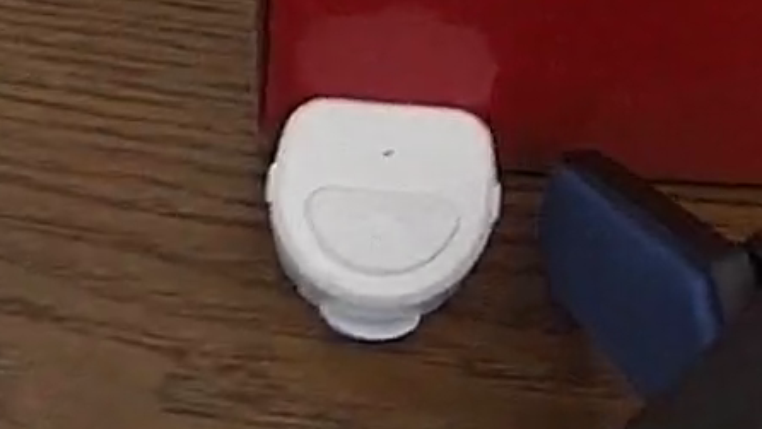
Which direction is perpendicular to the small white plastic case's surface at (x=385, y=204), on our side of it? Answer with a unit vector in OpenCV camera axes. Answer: x=0.07, y=-0.35, z=-0.93
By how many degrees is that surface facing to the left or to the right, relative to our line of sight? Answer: 5° right
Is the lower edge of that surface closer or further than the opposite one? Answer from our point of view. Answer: closer
